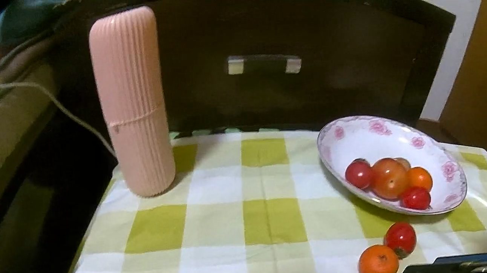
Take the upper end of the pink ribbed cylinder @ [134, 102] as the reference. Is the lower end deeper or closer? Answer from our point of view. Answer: deeper
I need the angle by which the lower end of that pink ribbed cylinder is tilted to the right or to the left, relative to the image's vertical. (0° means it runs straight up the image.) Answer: right by 10 degrees
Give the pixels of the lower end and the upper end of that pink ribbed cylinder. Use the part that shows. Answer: [155, 194] and [124, 11]
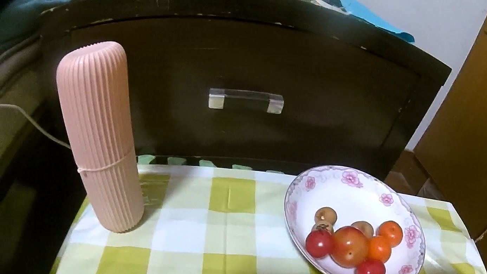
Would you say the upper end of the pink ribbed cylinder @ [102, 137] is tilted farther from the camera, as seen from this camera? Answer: nope
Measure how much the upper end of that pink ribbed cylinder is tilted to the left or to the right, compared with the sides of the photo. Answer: left by 6 degrees
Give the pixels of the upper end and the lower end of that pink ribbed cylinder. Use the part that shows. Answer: [99, 42] and [121, 232]
